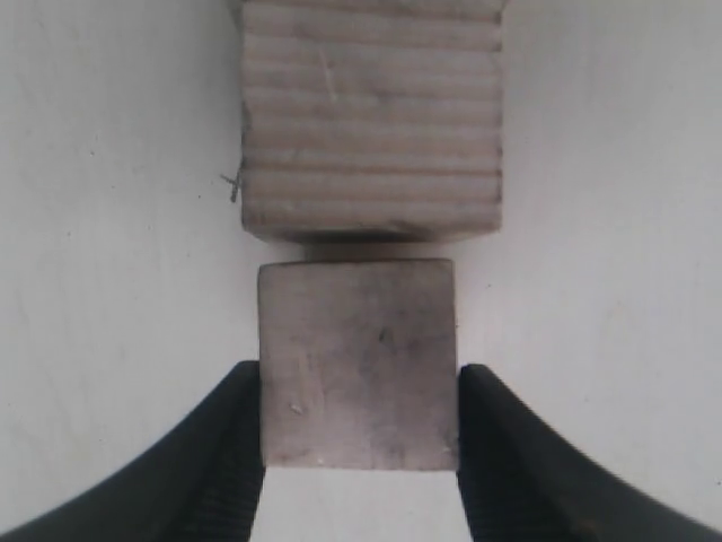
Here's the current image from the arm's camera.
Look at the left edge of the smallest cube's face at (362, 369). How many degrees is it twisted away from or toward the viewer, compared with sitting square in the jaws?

4 degrees away

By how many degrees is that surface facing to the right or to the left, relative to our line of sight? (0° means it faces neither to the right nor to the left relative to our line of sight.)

2 degrees left

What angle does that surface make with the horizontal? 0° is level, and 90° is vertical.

6 degrees

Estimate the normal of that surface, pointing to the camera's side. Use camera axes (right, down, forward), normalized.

(-0.04, -0.03, -1.00)

